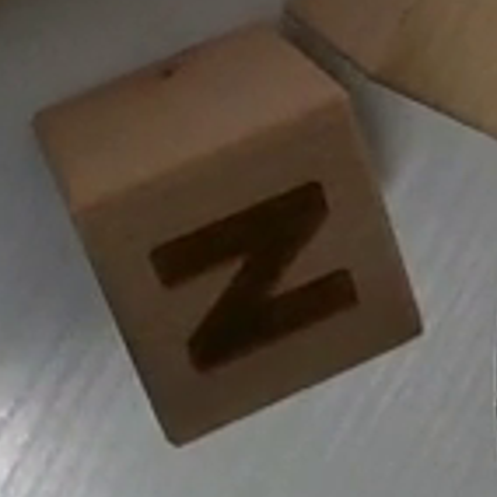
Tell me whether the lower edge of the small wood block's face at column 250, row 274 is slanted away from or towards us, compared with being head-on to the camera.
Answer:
away
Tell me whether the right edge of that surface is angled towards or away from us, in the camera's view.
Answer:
away
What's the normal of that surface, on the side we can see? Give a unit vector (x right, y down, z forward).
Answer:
[0.26, 0.37, -0.89]
